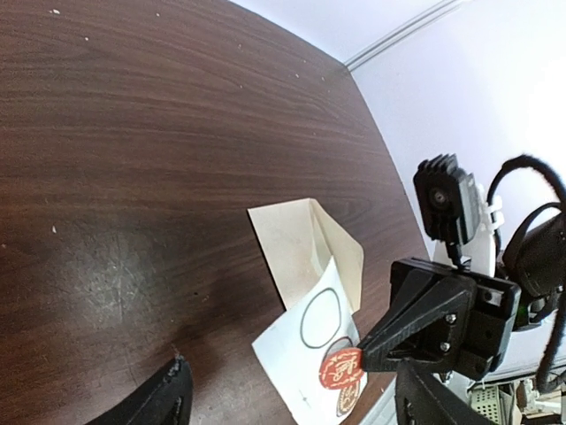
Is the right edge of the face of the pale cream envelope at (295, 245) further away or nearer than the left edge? further away
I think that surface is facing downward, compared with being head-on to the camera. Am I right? no
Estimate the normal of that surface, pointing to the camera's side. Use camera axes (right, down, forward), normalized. x=0.68, y=-0.36, z=-0.64
